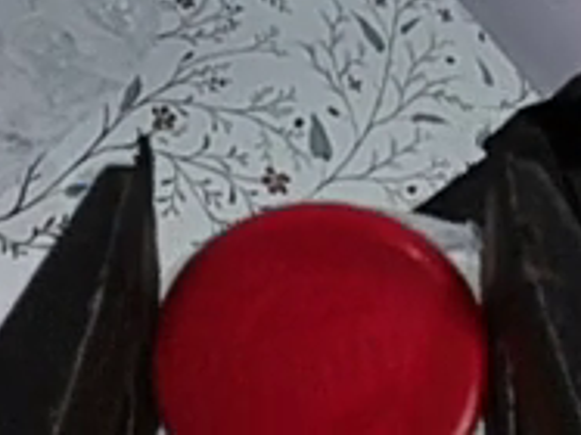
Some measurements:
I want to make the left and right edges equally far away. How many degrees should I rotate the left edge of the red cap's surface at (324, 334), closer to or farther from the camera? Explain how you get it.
Normal (right, down, forward): (-0.02, -0.07, -1.00)
Result: 0 deg
